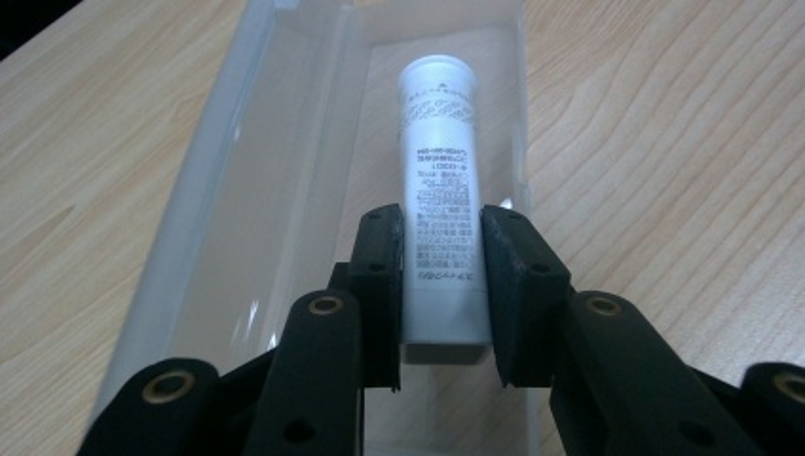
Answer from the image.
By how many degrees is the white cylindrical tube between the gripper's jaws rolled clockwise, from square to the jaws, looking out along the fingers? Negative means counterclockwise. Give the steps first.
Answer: Ends: upper (435, 55); lower (447, 364)
Axis, lower to upper (right, down, forward): (0.00, -0.92, 0.39)
Fingers: (0.00, -0.30, 0.95)
Result: 0
